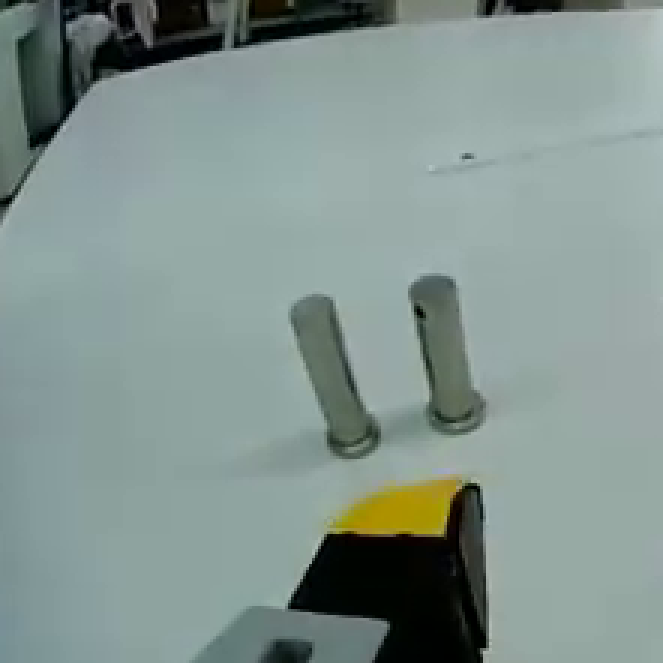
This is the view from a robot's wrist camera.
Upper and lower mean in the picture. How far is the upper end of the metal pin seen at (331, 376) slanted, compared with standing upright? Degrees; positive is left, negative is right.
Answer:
1
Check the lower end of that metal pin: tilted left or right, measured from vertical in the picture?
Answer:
right
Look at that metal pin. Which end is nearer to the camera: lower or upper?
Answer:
upper
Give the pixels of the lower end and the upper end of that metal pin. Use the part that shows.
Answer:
(361, 455) and (307, 296)
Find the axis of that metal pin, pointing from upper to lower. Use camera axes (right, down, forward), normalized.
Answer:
(0.24, 0.81, 0.54)
